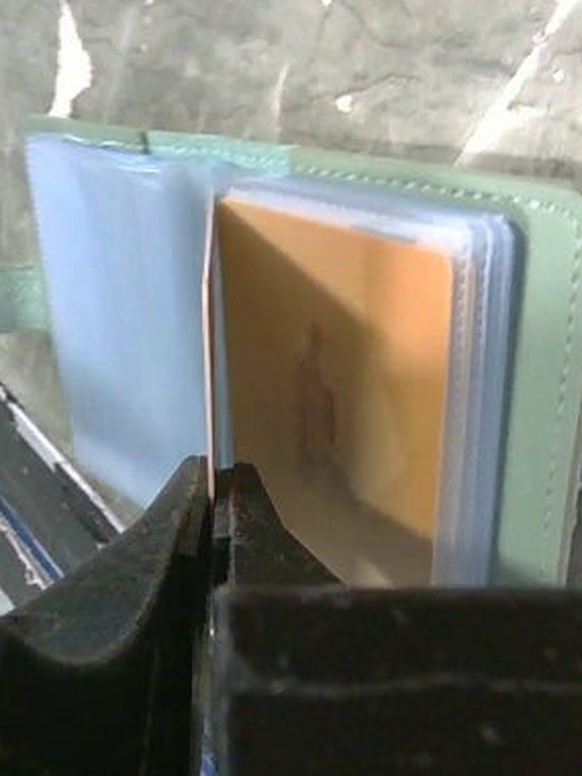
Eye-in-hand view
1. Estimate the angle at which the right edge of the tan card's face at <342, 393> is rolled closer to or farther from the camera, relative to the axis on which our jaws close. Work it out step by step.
Normal (right, down, forward): (-0.75, 0.31, -0.58)
Line between the fingertips: (1.00, 0.00, 0.05)
Result: 51° closer
